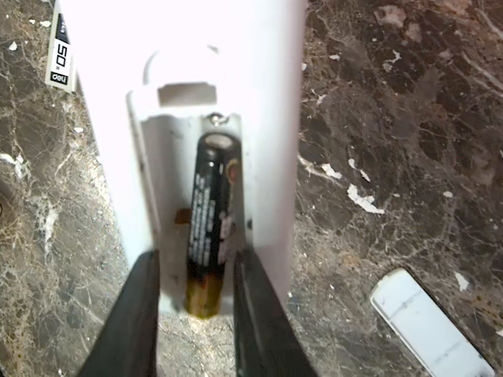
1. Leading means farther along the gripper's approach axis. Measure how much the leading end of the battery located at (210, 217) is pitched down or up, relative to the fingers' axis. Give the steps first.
Ends: upper (219, 131); lower (201, 318)
Axis, lower to upper (right, down, forward): x=0.13, y=-0.88, z=-0.46
Fingers: x=-0.13, y=-0.70, z=0.70
Result: up by 74°
